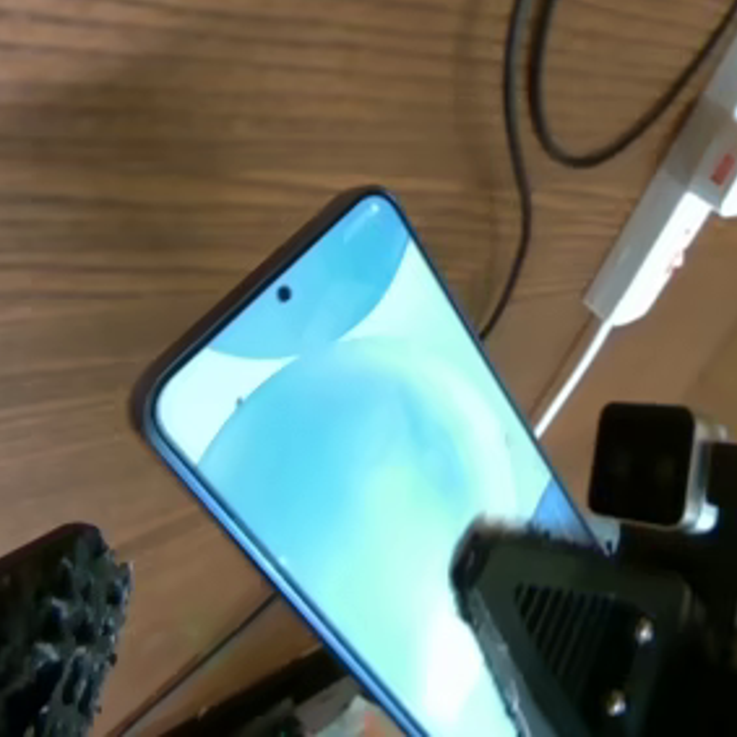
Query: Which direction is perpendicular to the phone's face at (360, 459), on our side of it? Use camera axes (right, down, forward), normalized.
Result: [0.60, 0.10, -0.79]
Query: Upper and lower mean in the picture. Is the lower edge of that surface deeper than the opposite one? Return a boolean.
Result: true
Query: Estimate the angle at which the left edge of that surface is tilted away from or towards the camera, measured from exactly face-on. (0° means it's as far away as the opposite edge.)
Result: towards the camera by 37°
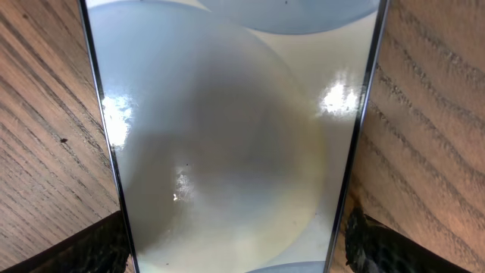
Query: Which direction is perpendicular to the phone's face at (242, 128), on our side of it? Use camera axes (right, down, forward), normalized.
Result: [0.01, 0.36, -0.93]
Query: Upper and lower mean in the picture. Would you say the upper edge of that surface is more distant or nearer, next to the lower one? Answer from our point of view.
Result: nearer
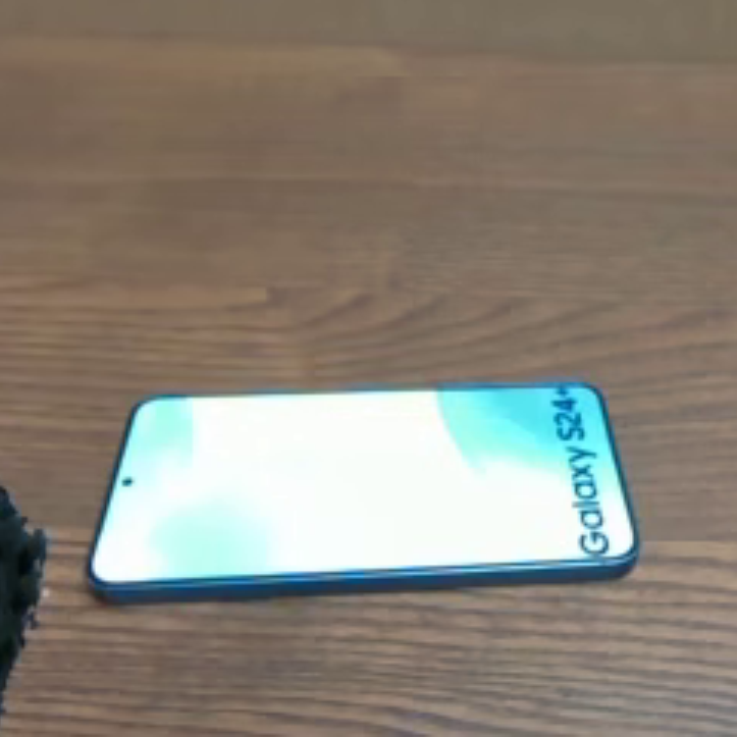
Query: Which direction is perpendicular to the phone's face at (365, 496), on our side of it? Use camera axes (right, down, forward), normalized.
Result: [-0.04, -0.75, -0.66]
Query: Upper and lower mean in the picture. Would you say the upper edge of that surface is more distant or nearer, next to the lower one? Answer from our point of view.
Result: more distant
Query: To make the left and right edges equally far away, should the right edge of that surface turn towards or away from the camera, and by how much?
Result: turn it away from the camera by 3°
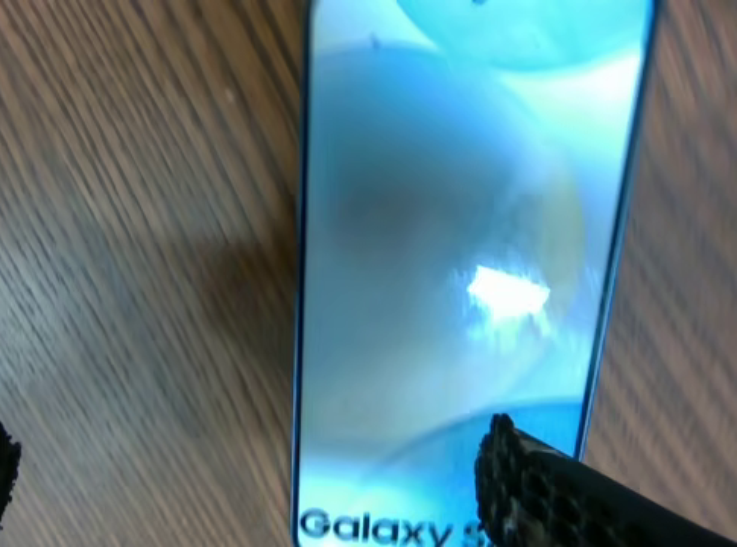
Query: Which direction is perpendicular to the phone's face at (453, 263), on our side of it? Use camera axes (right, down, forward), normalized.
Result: [0.12, 0.22, -0.97]
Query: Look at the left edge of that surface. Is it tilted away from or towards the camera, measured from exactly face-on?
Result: towards the camera
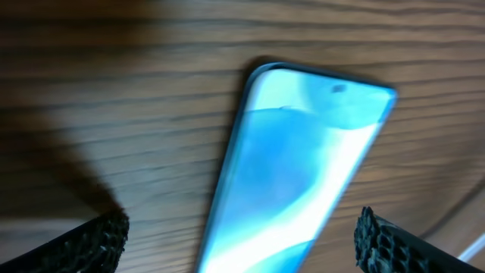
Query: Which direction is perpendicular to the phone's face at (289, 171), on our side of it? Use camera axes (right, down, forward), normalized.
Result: [0.36, 0.50, -0.78]
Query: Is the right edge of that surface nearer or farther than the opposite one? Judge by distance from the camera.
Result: farther
